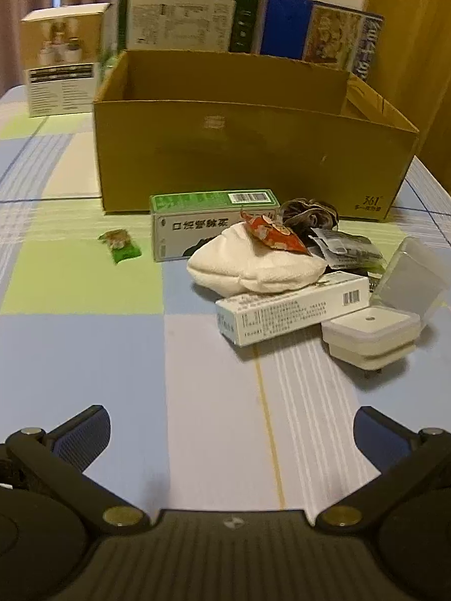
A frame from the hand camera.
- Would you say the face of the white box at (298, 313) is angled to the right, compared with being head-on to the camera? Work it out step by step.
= Normal (right, down, forward): [0.37, 0.16, -0.91]
Result: yep
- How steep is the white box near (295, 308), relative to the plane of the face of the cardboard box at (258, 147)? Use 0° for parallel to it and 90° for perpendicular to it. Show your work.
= Ends: right (369, 286); left (219, 331)
Axis, left to right (right, down, forward): [0.91, -0.25, 0.34]
Other normal: [0.12, 0.79, -0.60]
Result: 17°
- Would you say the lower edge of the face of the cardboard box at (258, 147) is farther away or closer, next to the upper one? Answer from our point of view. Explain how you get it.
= Normal (right, down, forward): [0.12, 0.79, -0.60]
Result: farther away
